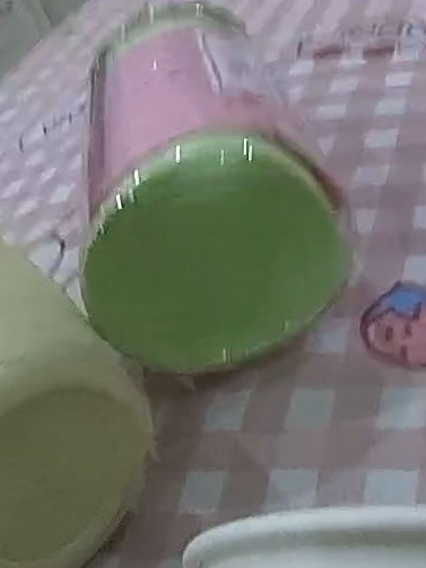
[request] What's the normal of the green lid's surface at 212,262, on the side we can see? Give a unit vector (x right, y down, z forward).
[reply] x=0.12, y=0.53, z=-0.84
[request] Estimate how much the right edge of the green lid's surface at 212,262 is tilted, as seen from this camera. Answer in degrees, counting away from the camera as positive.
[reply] 8
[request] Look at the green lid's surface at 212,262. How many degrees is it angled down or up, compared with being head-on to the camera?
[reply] Down by 31 degrees.
